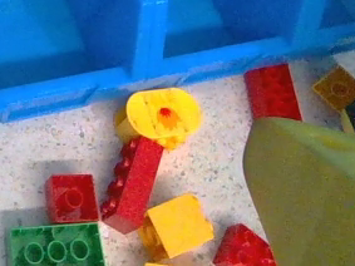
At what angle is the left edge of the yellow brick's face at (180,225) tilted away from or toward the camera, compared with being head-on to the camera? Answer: toward by 26 deg
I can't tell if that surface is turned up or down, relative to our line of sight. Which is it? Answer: up
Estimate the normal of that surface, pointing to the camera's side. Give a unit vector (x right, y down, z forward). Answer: (0.43, -0.34, -0.84)
